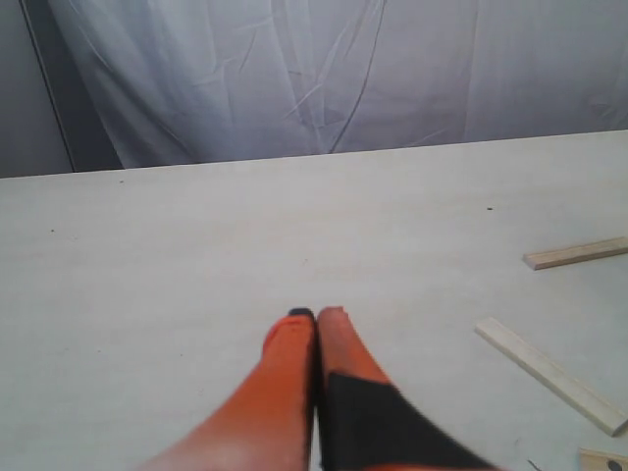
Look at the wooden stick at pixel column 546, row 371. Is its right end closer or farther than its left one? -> Closer
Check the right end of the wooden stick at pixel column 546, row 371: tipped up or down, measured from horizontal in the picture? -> Down
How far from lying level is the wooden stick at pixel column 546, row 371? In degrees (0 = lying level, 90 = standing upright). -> 1 degree
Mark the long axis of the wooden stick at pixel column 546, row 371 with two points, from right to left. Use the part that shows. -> column 621, row 430 and column 479, row 320
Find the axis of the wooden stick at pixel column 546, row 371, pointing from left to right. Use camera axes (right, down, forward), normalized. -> x=0.49, y=0.45, z=-0.75
